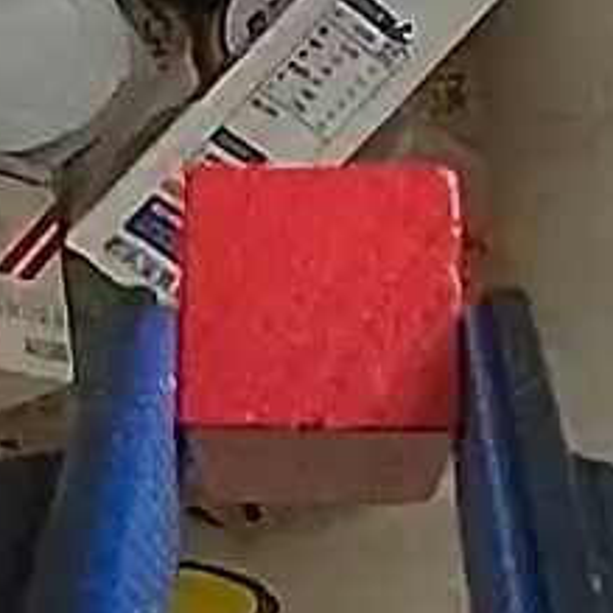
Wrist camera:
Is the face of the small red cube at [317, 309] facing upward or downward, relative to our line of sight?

up

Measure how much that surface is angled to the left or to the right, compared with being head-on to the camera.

1 degree left

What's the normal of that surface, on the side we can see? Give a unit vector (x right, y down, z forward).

(-0.02, -0.34, -0.94)

